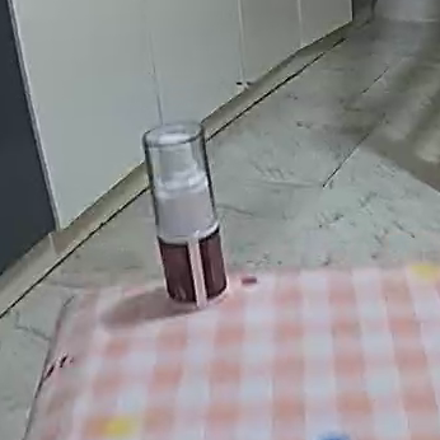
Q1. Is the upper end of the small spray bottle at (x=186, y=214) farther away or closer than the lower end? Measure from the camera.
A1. closer

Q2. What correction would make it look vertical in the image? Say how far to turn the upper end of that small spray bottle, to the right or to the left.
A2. turn it right by 8°

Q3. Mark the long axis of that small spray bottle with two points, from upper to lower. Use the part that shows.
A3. (x=172, y=123) and (x=200, y=305)

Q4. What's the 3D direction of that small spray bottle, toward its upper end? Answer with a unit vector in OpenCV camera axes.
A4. x=-0.13, y=-0.95, z=-0.28

